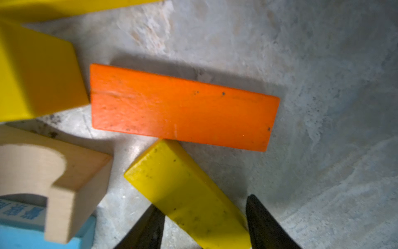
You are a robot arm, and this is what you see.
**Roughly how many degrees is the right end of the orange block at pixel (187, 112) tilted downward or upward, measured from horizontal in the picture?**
Downward by 10 degrees.

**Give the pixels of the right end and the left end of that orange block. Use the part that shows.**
(274, 127) and (87, 94)

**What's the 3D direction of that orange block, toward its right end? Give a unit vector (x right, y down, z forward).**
(0.98, 0.15, 0.12)

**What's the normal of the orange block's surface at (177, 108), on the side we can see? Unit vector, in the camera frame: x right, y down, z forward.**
(0.07, 0.29, -0.96)

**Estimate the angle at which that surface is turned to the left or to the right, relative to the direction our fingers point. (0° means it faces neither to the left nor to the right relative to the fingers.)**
To the right by 5 degrees.

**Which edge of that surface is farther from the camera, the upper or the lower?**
The lower edge.

